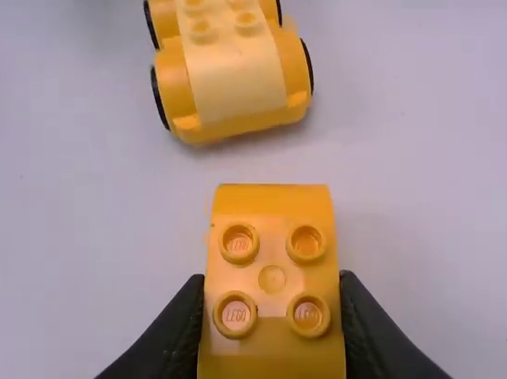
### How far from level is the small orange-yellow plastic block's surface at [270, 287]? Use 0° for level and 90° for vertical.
8 deg

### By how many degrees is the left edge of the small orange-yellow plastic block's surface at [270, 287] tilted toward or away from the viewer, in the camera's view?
away from the viewer by 2 deg

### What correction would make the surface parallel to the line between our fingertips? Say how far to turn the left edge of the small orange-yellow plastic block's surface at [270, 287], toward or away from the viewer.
turn it toward the viewer by 1 deg

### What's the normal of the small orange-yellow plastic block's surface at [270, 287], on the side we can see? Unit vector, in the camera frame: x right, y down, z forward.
[-0.08, -0.38, -0.92]

